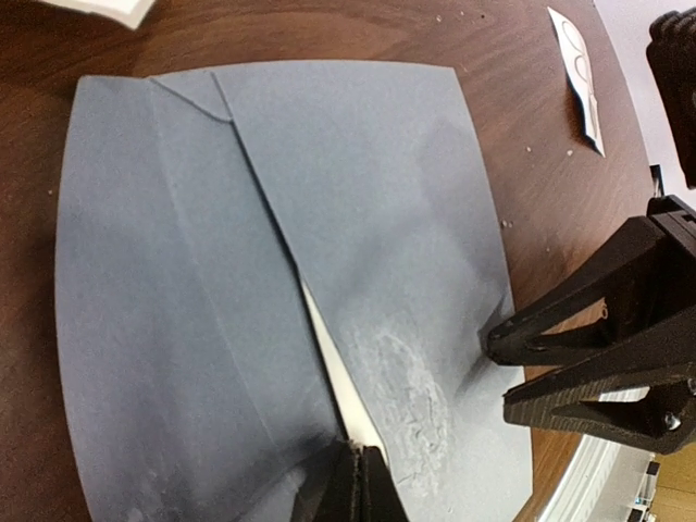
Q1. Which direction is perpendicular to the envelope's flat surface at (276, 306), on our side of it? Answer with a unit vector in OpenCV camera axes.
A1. x=0.56, y=-0.04, z=-0.82

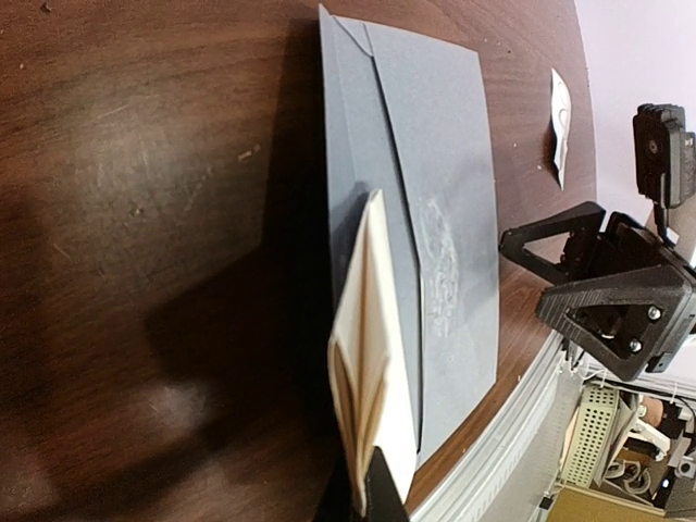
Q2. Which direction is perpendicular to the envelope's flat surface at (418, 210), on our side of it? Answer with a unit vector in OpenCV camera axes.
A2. x=0.69, y=0.10, z=-0.72

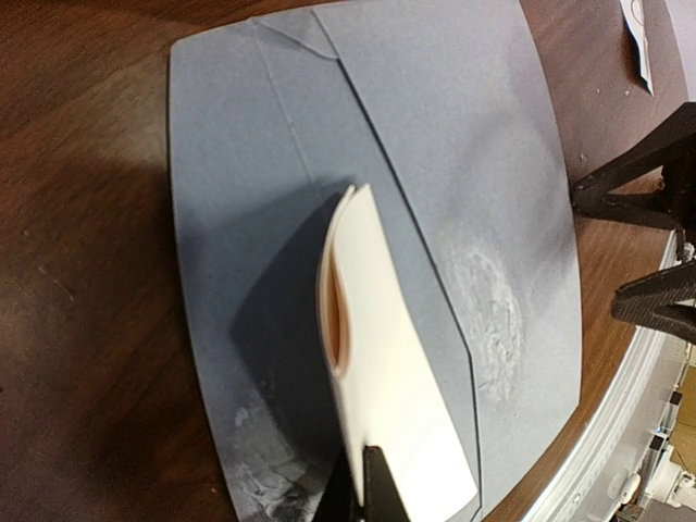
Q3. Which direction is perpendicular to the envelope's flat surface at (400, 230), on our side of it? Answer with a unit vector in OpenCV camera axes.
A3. x=0.50, y=0.14, z=-0.86

